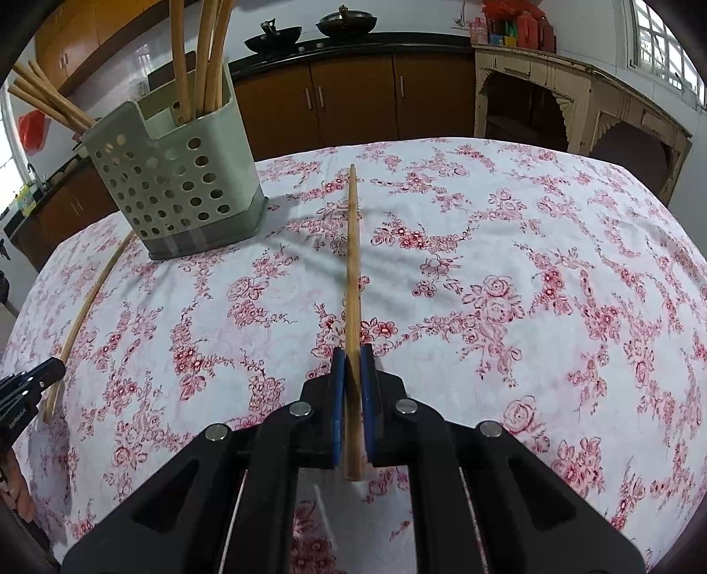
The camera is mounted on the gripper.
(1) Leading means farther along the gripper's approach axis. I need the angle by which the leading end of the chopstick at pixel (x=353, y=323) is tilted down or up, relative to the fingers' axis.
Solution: 35 degrees up
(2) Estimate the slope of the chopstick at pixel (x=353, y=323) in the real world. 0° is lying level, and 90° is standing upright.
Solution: 0 degrees
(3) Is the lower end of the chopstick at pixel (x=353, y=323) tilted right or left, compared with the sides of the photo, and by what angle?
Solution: 0 degrees
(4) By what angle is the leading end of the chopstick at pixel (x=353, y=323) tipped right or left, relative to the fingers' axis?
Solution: 0 degrees
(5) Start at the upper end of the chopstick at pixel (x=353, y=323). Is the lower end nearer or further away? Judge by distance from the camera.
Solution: nearer
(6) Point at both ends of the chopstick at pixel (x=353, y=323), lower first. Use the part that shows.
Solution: (x=353, y=480) and (x=352, y=164)
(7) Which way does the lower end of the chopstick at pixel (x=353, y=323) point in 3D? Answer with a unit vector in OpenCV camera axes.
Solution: x=0.00, y=0.76, z=-0.64
